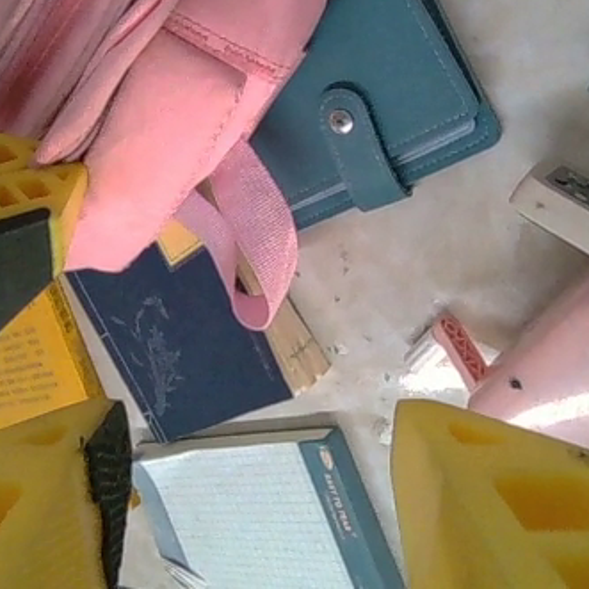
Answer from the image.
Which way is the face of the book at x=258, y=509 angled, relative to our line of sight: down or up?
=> down
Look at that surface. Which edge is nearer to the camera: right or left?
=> right
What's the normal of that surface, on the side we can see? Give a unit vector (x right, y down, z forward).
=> (-0.49, 0.39, -0.78)
